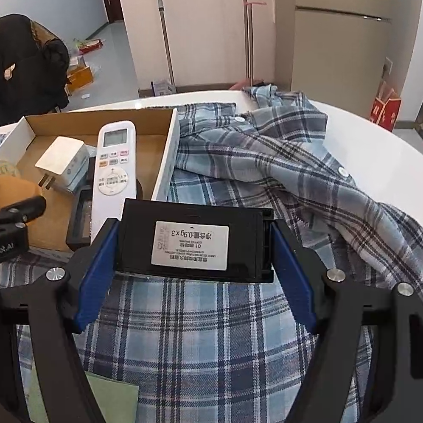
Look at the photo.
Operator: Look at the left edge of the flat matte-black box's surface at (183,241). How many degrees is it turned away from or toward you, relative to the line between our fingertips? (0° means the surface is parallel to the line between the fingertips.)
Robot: away by 3 deg
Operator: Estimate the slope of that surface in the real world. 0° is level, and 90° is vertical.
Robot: 20 deg
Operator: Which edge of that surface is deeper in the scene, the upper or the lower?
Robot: upper
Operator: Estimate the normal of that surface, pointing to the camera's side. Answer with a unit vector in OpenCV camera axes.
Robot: [0.02, -0.26, -0.97]
